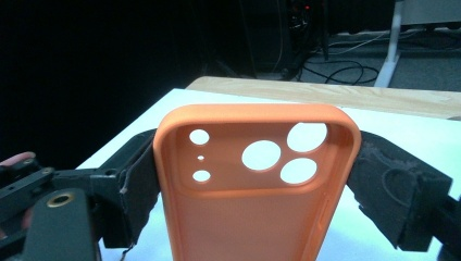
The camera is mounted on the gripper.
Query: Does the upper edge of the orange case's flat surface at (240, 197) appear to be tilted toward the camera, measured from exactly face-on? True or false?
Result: True.
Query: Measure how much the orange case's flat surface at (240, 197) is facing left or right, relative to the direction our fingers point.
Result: Right by 1 deg.
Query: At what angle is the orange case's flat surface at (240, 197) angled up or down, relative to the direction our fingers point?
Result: Down by 6 deg.
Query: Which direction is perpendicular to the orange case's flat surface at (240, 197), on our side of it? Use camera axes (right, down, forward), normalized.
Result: (0.03, 0.41, -0.91)
